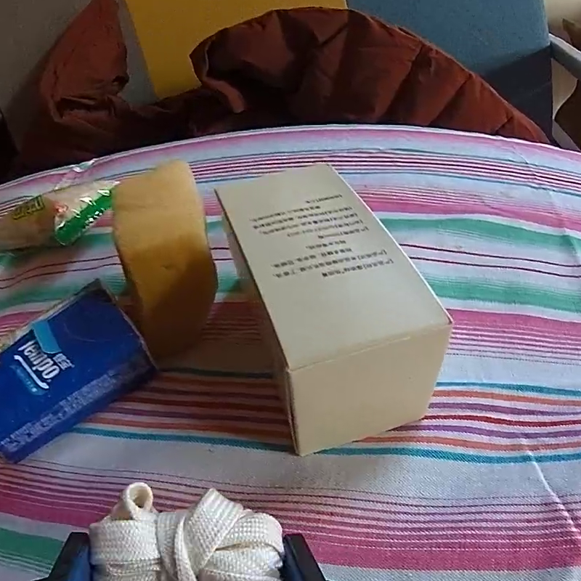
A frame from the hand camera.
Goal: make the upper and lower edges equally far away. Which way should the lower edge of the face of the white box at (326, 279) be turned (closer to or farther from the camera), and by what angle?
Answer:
Turn it 47 degrees farther from the camera.
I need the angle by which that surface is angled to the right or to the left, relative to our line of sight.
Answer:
0 degrees.
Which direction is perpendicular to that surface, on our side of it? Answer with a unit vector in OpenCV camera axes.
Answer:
x=-0.07, y=-0.71, z=-0.70
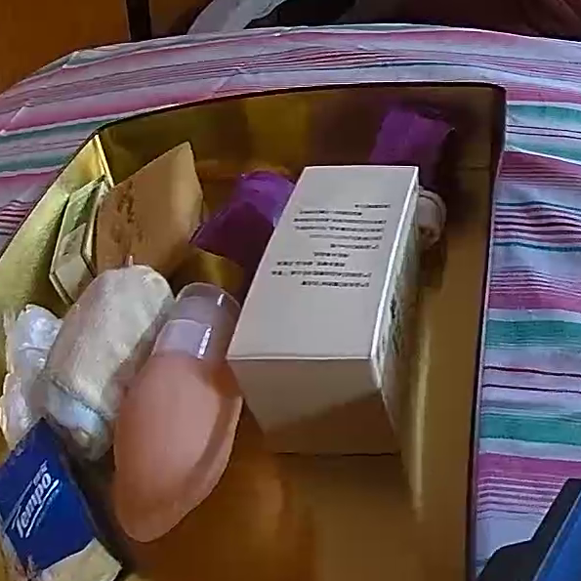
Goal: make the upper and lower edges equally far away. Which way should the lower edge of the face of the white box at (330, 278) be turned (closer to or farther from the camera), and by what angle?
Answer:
Turn it 47 degrees farther from the camera.
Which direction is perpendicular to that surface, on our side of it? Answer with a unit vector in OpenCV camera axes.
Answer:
x=-0.22, y=-0.71, z=-0.67
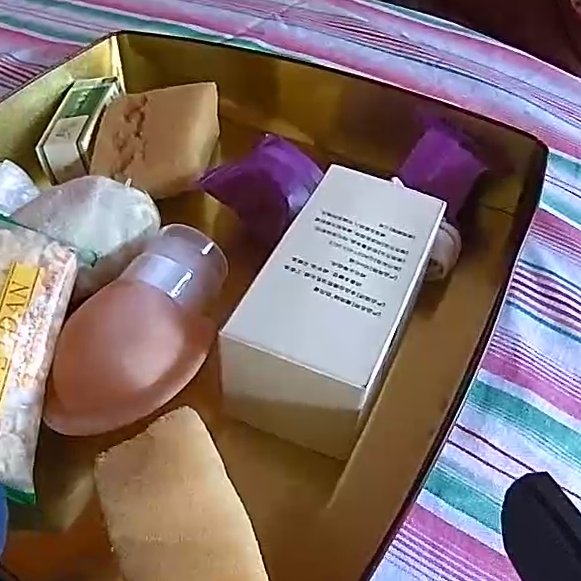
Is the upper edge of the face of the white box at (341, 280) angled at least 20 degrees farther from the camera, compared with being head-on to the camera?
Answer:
Yes.
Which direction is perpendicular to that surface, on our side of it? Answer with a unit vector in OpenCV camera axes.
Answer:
x=0.07, y=-0.64, z=-0.77
